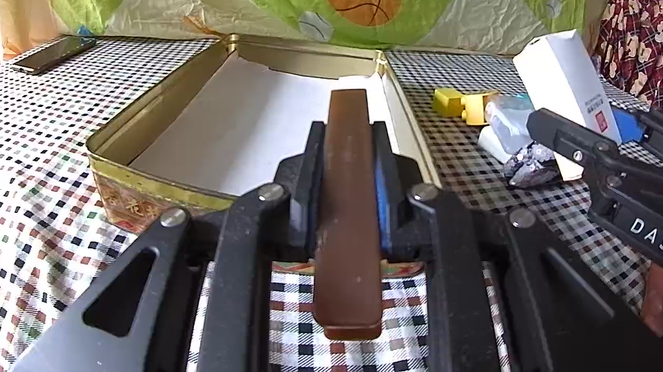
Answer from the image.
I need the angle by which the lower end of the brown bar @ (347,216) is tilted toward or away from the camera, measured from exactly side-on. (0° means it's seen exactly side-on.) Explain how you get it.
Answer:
Ends: lower (348,340); upper (347,90)
Axis, upper to lower (right, down, forward): [-0.04, 0.78, -0.62]
Result: toward the camera by 40°
